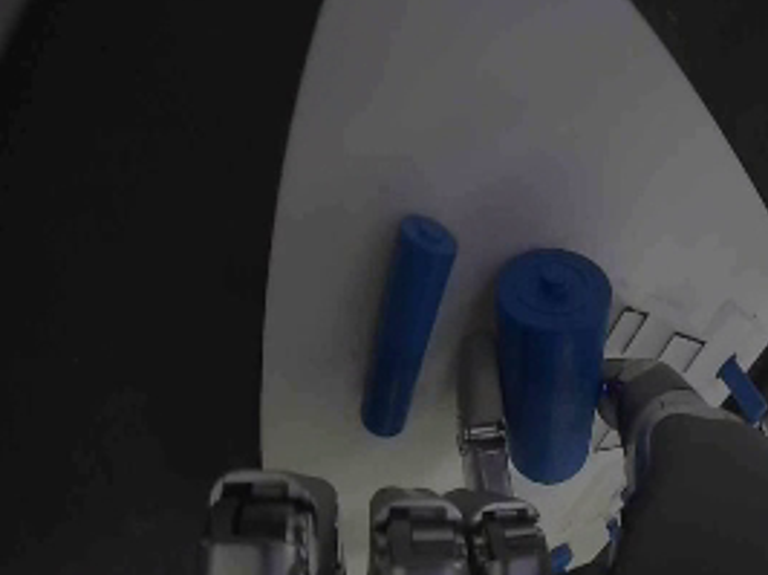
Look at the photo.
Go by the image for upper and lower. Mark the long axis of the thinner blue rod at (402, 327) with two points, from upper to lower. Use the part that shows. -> (431, 219) and (380, 436)
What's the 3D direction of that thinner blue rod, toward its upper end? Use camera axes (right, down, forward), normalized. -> (0.22, -0.84, -0.49)
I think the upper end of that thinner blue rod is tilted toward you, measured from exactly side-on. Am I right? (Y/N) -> Y
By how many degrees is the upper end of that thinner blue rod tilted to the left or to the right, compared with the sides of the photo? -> 13 degrees to the right
